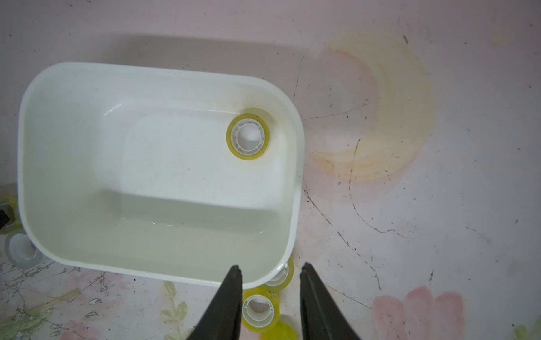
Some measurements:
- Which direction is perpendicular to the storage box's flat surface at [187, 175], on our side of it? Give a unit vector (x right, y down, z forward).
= x=-0.05, y=0.07, z=-1.00
